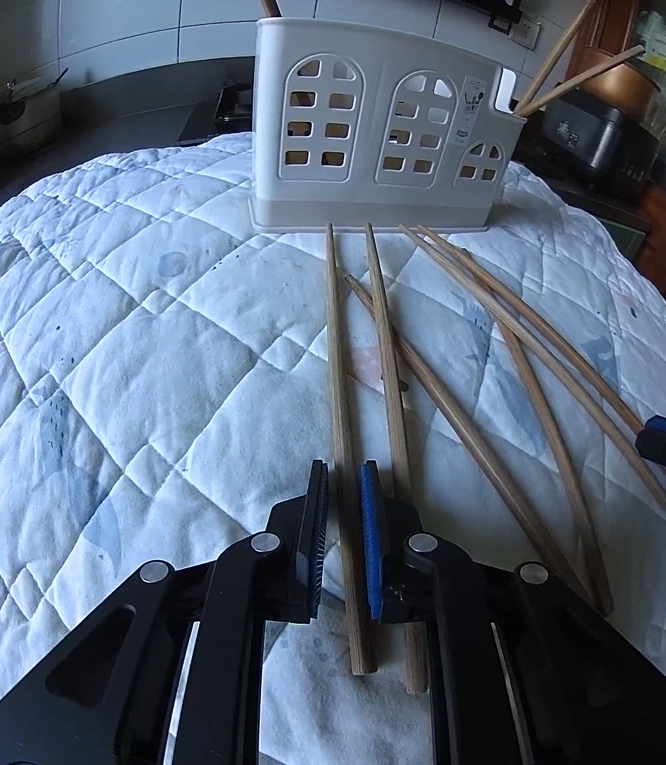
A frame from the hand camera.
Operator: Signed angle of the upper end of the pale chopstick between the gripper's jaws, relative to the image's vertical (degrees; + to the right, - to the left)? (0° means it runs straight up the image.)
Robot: -4
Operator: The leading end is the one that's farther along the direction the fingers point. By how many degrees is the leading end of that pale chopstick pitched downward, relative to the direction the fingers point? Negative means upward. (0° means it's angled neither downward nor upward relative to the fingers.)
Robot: -37
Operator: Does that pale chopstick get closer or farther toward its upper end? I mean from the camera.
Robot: farther
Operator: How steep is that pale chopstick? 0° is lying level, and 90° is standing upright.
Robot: 1 degree
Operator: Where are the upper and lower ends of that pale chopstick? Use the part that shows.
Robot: (326, 224) and (361, 675)
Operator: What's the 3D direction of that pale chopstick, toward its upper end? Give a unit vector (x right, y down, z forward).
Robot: [-0.05, -0.80, 0.60]
